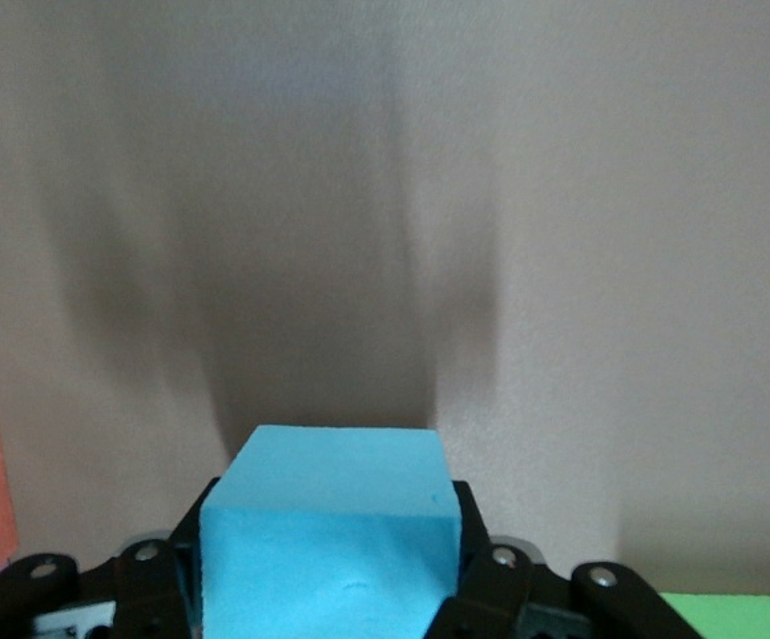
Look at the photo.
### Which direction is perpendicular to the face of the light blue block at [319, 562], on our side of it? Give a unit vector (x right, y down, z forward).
(0.03, 0.08, -1.00)

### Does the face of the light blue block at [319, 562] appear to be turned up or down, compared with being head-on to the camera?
Down

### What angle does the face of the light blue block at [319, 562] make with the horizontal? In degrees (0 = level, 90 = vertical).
8 degrees

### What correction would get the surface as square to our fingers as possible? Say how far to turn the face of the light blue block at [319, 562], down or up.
0 degrees

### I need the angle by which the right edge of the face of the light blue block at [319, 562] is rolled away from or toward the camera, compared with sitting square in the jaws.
0 degrees

